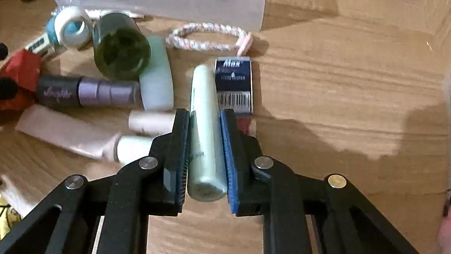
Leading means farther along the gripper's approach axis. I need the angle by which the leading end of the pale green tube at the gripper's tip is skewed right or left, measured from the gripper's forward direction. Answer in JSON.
{"direction": "left", "degrees": 1}

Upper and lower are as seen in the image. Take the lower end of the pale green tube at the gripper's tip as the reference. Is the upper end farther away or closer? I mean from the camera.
Farther away

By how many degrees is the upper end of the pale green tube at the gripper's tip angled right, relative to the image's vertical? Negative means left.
-3

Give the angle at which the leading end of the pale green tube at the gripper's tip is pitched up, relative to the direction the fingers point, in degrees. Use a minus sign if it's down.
12

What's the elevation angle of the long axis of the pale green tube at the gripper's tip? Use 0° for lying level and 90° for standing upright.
22 degrees

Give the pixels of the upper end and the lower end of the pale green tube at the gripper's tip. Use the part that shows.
(202, 64) and (209, 201)

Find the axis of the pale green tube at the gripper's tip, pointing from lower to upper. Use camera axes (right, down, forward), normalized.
x=-0.10, y=-0.68, z=0.72

